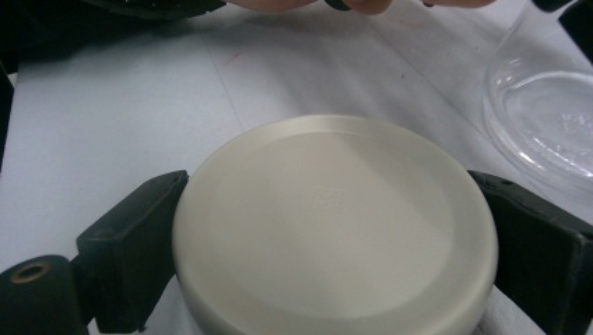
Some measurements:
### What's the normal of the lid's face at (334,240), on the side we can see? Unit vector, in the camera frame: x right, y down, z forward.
(-0.02, -0.67, -0.74)

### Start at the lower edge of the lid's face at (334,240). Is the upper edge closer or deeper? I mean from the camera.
deeper

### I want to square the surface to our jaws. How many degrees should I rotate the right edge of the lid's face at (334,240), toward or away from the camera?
turn it 2° away from the camera

